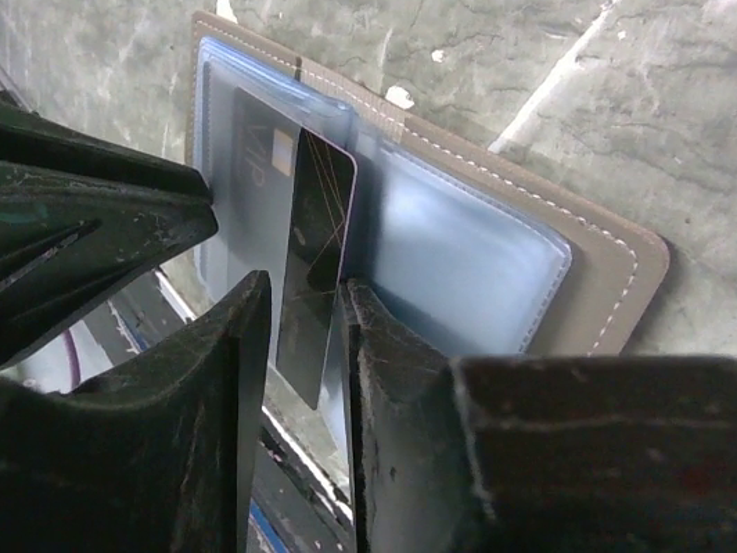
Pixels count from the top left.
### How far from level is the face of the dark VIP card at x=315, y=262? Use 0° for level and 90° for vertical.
2 deg

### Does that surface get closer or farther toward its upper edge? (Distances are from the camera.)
Closer

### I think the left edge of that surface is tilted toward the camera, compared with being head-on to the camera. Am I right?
No

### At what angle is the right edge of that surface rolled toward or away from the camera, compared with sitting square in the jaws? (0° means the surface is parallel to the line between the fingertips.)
52 deg toward the camera

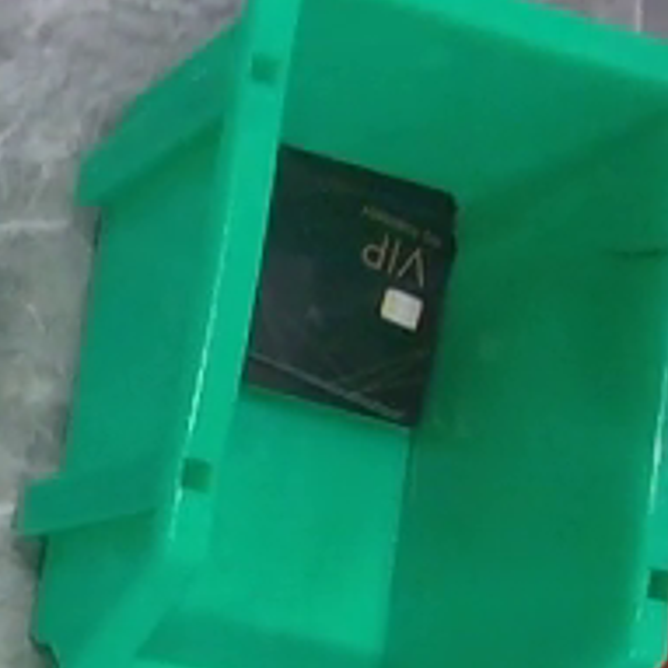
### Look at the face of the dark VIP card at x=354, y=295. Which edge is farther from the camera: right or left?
The right edge

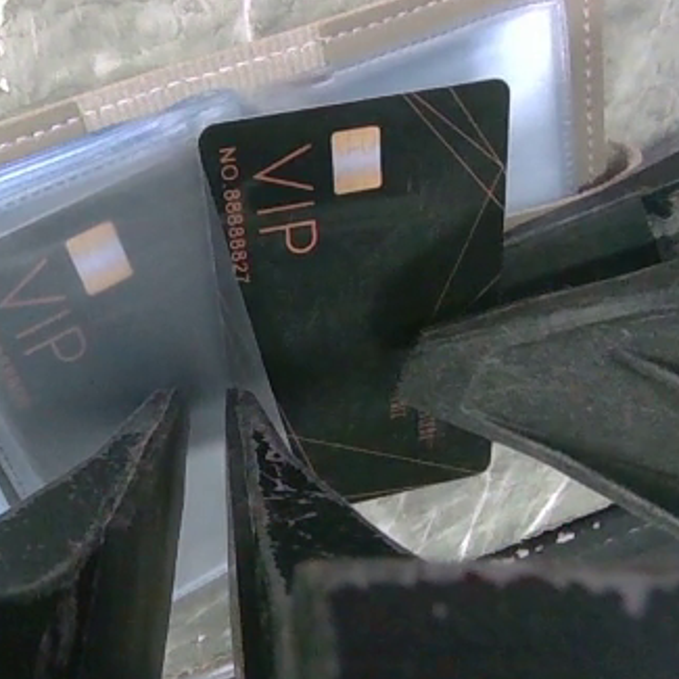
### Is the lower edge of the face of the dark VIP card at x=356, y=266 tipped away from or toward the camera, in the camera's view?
Away from the camera

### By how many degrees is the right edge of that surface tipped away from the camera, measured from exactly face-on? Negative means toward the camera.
22

